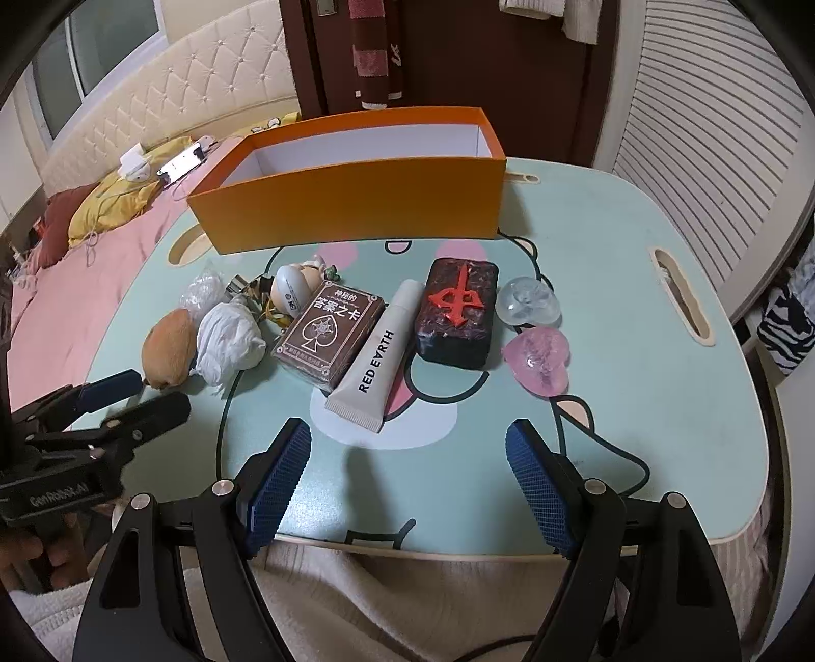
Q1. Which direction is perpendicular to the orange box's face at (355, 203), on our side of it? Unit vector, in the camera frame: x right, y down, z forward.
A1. x=-0.07, y=0.86, z=-0.50

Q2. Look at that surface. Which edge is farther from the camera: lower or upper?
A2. lower

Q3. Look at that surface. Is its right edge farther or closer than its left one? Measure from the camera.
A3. closer

